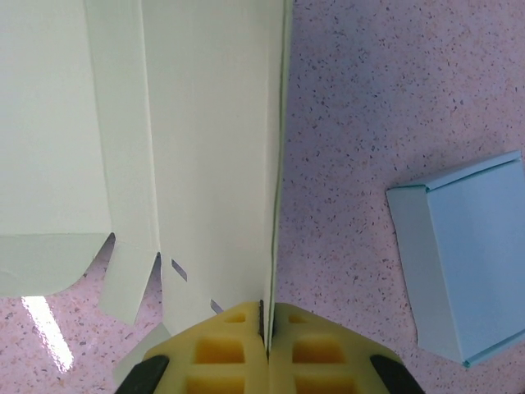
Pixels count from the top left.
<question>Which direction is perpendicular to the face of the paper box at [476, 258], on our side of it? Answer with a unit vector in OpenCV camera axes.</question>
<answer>(0.25, 0.01, -0.97)</answer>
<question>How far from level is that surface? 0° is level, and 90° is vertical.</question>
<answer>0 deg</answer>
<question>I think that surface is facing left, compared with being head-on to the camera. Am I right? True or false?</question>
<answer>false</answer>
